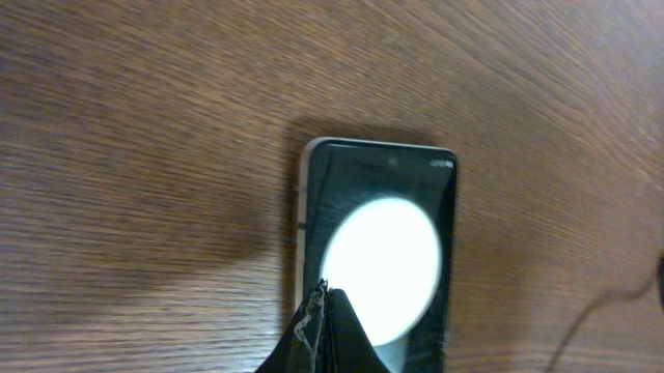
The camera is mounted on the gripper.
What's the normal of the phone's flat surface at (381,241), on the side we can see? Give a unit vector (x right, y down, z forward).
(0.43, 0.07, -0.90)
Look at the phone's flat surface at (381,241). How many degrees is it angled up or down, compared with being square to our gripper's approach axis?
22 deg up
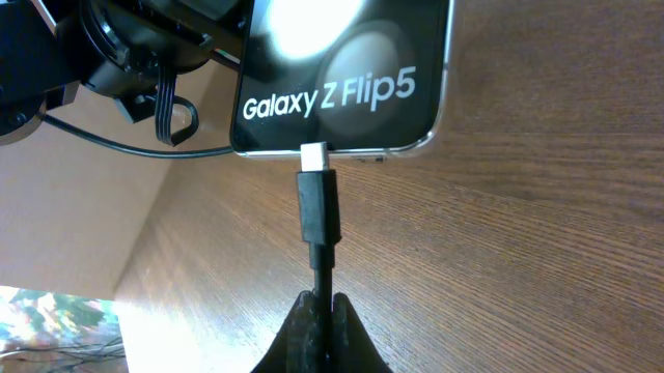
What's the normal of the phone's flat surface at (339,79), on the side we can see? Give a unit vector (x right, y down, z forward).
(-0.60, -0.13, -0.79)
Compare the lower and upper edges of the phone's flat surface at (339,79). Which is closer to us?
lower
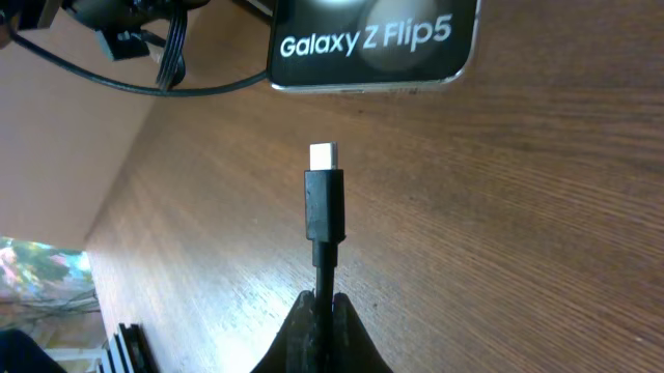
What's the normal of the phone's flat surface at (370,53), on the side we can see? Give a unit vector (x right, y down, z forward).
(-0.49, -0.03, -0.87)
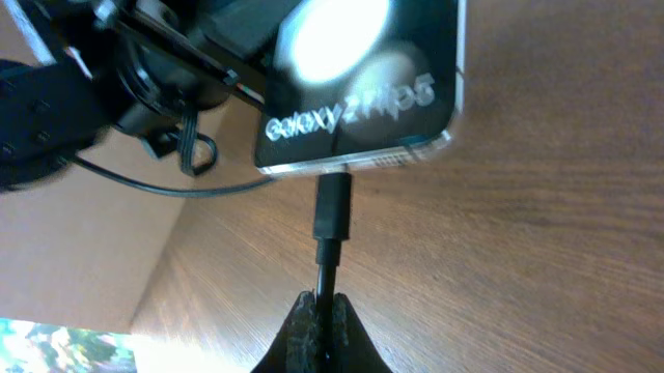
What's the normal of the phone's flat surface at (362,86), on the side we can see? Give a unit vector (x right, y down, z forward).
(-0.61, -0.24, -0.75)
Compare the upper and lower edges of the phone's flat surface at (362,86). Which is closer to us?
lower
